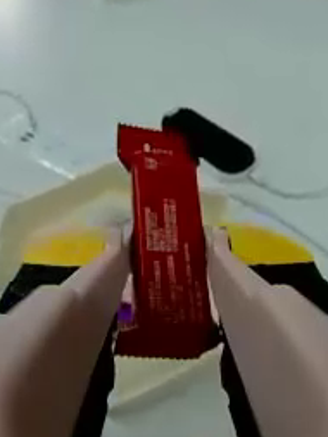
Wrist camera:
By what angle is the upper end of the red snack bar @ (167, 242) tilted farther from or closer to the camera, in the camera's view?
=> 27 deg farther
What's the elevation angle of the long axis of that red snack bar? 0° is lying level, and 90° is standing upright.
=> 6 deg
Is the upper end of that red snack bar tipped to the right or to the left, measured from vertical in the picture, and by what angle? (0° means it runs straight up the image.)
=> 4 deg left
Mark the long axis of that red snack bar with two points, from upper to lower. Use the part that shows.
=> (159, 123) and (176, 359)
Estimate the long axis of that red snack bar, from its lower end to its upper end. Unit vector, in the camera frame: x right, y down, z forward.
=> (-0.05, -0.88, 0.47)
